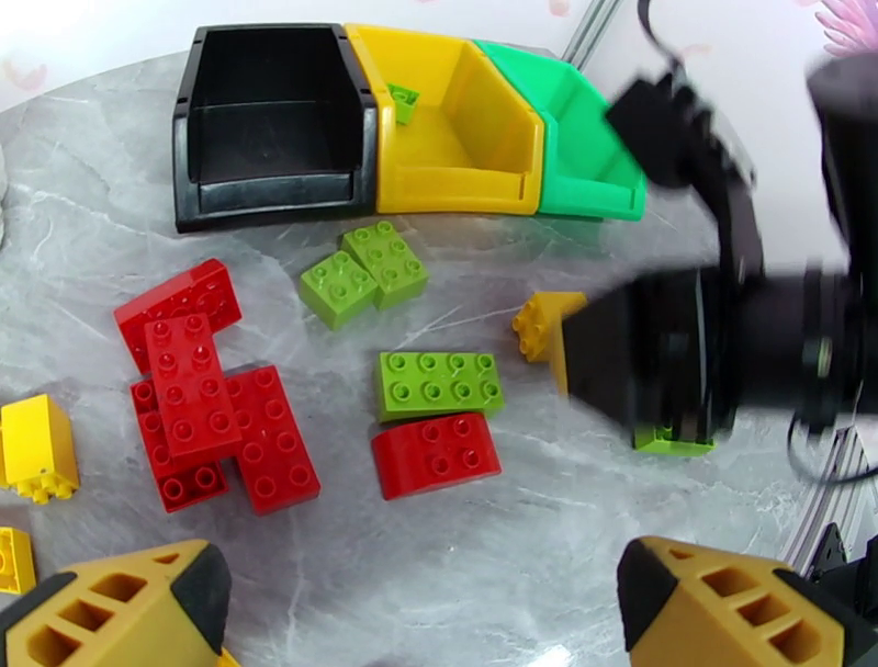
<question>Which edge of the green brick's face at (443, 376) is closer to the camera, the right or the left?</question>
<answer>The left edge.</answer>
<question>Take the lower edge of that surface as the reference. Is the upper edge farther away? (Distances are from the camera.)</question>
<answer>Yep.</answer>
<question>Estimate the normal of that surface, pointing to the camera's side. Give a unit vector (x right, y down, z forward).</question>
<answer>(0.29, -0.52, -0.80)</answer>
